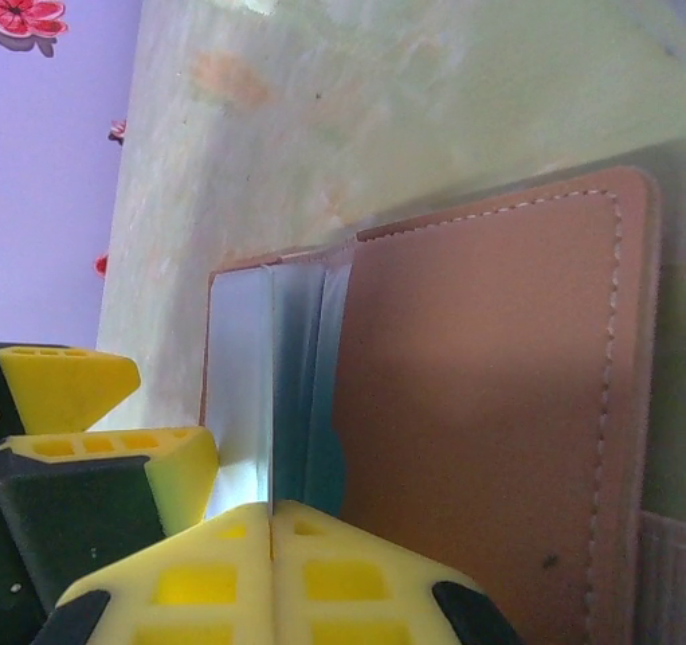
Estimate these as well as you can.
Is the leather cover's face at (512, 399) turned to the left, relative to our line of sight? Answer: yes
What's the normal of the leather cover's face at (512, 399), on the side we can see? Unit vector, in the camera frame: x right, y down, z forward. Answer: [-0.84, -0.11, -0.54]
